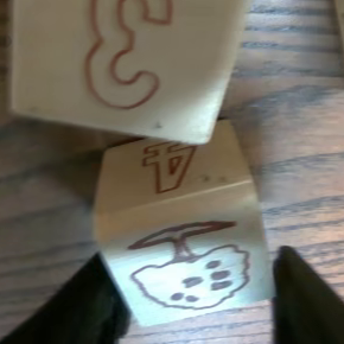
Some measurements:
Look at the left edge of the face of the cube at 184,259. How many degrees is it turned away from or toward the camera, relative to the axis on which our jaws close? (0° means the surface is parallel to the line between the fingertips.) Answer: toward the camera by 5°
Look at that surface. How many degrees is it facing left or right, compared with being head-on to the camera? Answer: right by 6°
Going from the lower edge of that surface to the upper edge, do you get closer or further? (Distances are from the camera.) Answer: closer
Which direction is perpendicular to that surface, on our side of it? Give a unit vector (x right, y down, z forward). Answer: [0.05, 0.48, -0.88]
